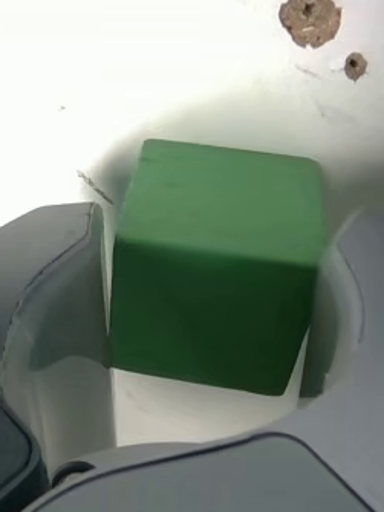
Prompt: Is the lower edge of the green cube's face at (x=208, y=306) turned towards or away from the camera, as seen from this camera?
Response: away from the camera

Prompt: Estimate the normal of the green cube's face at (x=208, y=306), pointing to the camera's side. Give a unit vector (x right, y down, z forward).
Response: (-0.09, 0.46, -0.88)

